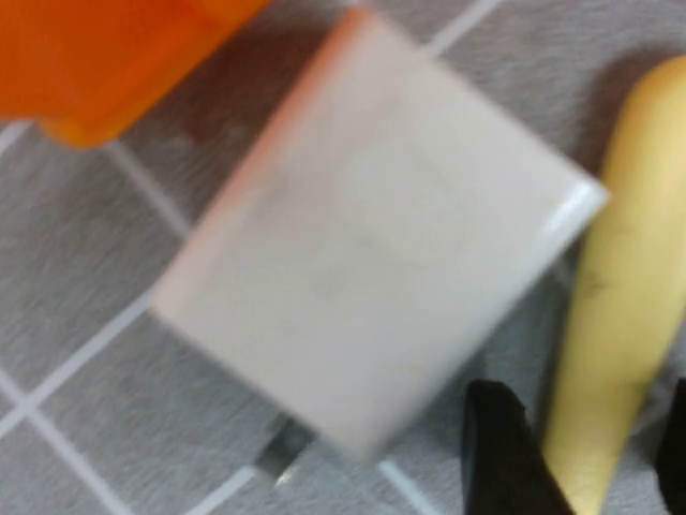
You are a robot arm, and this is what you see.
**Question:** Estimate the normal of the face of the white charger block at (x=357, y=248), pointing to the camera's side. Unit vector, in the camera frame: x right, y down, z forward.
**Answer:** (-0.05, 0.15, -0.99)

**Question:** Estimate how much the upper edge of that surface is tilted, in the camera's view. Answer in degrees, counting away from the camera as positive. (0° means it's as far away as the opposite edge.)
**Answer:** -8

